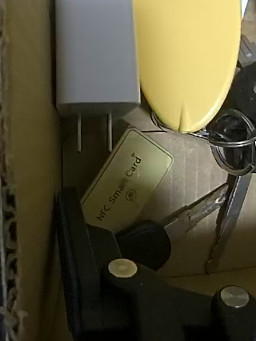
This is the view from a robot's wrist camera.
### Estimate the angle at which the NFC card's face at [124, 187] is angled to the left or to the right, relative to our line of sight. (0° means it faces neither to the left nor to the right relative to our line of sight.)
right by 27°

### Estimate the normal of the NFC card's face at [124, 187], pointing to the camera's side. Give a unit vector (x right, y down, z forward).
(0.45, 0.19, -0.87)

